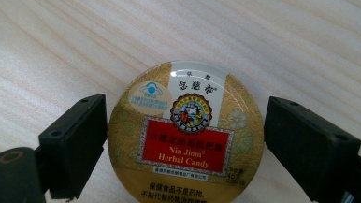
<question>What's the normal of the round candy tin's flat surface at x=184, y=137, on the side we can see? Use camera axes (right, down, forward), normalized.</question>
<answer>x=0.07, y=0.05, z=-1.00</answer>
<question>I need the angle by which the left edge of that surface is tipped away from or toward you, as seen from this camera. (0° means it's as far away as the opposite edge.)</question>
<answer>Toward by 5°.</answer>
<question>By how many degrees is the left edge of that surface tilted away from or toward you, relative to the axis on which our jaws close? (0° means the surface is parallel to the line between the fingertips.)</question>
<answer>Away by 1°.</answer>
